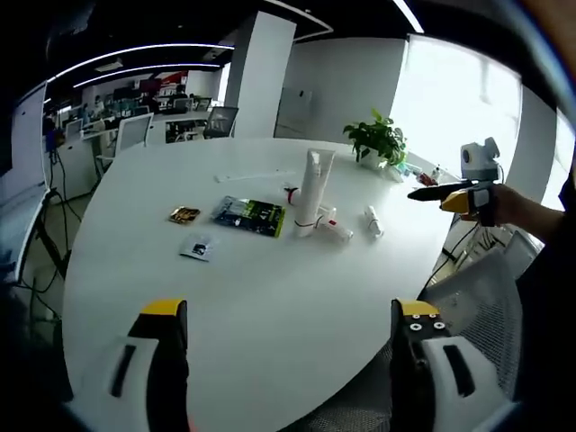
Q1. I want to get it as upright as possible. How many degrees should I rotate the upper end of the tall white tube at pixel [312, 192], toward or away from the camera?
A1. turn it 2° toward the camera

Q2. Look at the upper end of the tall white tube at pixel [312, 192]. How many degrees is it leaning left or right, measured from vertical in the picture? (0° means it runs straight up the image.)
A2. 14° right

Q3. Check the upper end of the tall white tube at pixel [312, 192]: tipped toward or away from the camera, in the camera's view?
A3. toward the camera

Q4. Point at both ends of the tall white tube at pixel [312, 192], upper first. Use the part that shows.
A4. [322, 148] and [301, 237]

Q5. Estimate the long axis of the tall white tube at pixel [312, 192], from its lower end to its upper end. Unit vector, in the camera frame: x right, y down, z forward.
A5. x=0.16, y=-0.84, z=-0.52

